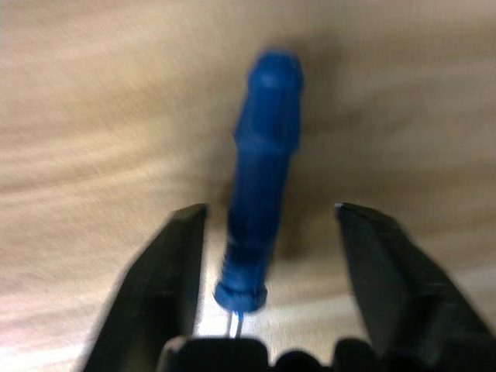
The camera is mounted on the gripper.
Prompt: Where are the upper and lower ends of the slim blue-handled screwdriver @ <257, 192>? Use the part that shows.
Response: <280, 50> and <234, 337>

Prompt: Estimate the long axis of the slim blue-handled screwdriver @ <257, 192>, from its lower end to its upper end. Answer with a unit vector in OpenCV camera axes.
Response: [0.15, -0.98, -0.11]

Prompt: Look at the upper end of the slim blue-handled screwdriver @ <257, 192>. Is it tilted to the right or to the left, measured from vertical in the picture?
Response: to the right

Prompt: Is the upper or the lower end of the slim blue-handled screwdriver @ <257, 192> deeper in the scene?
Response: the lower end

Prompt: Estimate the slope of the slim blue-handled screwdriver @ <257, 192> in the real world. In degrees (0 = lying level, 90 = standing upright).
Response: 5 degrees

